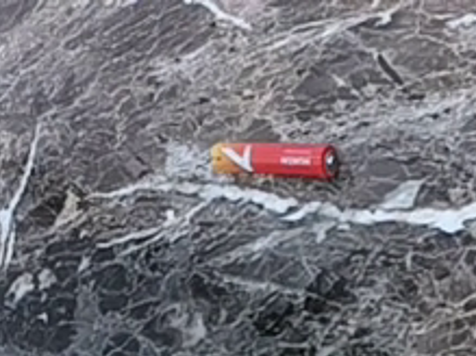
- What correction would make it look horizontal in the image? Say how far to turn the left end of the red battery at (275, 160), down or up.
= Turn it down by 3°.
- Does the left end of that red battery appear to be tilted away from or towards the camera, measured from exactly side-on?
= Away from the camera.
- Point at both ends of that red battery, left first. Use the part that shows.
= (211, 158) and (338, 164)
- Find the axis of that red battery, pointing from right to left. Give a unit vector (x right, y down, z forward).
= [-0.79, -0.05, 0.61]
